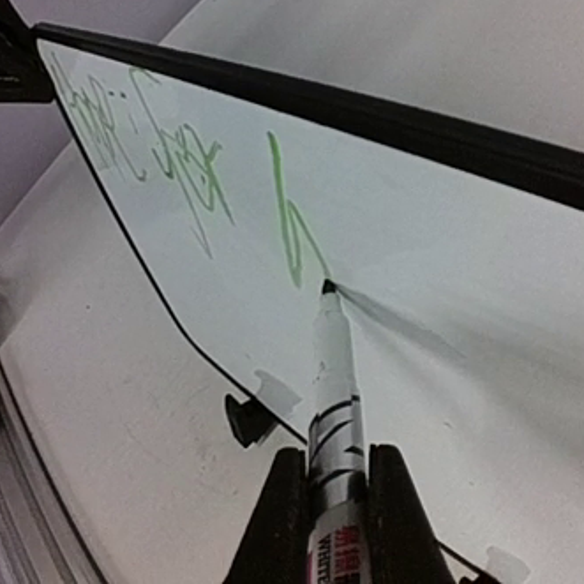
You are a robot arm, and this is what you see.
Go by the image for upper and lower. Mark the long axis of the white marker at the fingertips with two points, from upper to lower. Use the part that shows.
column 336, row 281 and column 340, row 583
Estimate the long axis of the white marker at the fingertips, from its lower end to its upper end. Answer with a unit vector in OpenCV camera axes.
x=0.06, y=-0.49, z=0.87
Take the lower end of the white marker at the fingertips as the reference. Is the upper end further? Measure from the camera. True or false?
true
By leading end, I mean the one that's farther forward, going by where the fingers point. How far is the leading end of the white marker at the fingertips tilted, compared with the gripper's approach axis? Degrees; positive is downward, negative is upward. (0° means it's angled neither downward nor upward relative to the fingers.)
9
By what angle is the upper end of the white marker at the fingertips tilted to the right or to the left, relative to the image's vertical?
1 degree to the left
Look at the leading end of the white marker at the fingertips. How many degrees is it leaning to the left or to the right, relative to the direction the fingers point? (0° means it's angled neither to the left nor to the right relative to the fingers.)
1 degree to the left
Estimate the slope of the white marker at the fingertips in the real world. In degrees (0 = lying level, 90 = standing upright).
27 degrees
